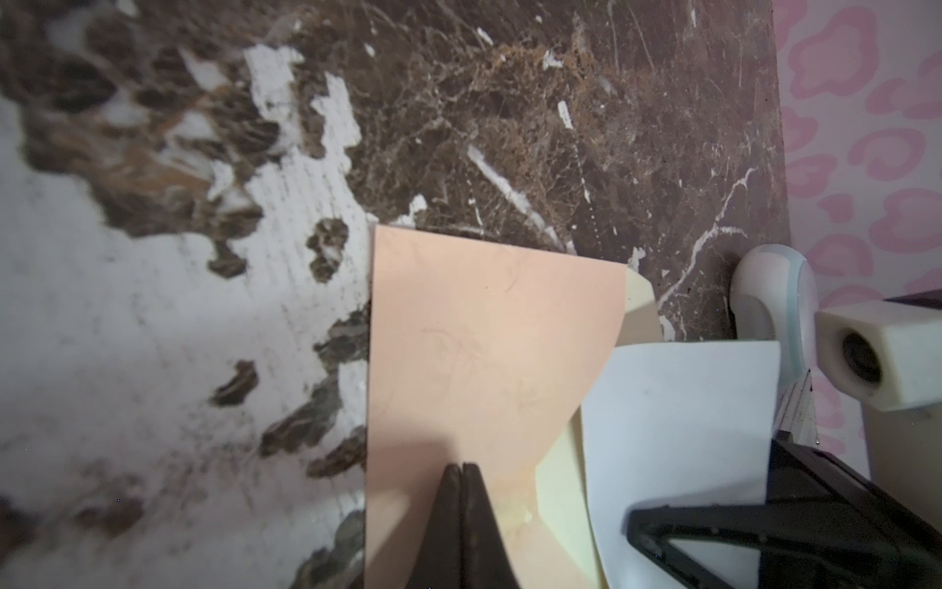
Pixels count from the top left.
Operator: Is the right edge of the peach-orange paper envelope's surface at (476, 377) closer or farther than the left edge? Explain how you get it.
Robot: Normal (right, down, forward): [0.60, -0.03, -0.80]
Result: farther
